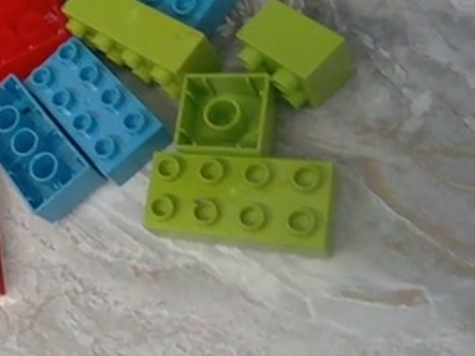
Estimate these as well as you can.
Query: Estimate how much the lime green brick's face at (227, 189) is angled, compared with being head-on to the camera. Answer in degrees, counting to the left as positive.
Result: 12
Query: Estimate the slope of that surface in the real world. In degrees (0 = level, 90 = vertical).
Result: 1°
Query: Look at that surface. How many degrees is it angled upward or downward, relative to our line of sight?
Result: Upward by 15°
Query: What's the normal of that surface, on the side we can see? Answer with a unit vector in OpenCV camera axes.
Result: (-0.19, -0.26, -0.95)
